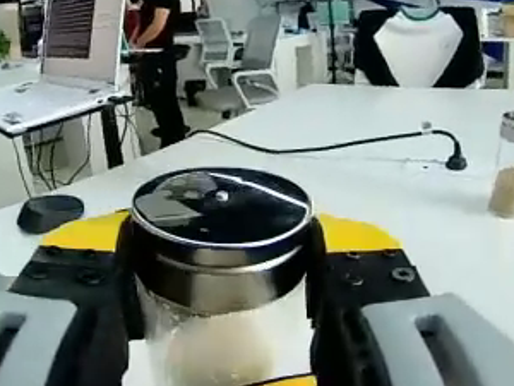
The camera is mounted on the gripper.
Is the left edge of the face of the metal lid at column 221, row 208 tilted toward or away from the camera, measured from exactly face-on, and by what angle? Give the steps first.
Normal (right, down, forward): x=0.05, y=-0.81, z=-0.58
Result: 1 degree toward the camera
